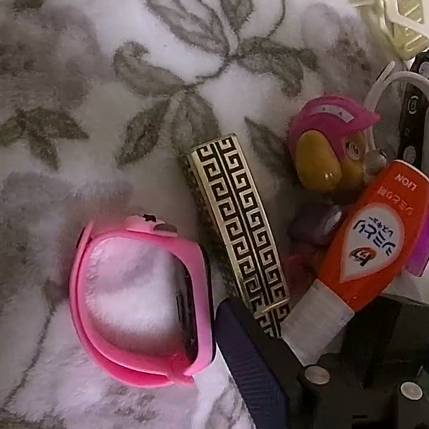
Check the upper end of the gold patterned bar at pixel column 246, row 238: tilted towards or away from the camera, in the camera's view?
towards

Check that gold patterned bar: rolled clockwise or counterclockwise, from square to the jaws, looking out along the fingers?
counterclockwise

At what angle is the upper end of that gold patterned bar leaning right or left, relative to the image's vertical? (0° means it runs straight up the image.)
left by 21°

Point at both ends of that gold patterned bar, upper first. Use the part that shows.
column 205, row 142 and column 279, row 336

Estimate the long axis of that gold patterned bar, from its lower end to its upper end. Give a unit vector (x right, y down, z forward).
[-0.39, -0.92, -0.08]

